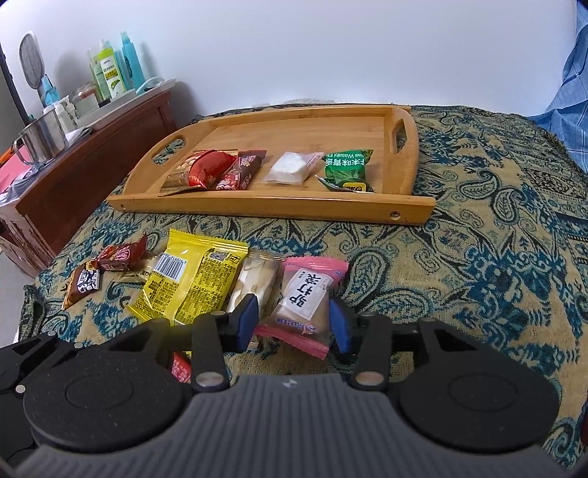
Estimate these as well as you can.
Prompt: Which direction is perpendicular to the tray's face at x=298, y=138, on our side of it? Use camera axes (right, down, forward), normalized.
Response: [-0.14, -0.77, -0.62]

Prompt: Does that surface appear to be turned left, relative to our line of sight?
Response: Yes

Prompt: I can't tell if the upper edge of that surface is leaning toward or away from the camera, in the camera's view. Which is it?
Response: Away

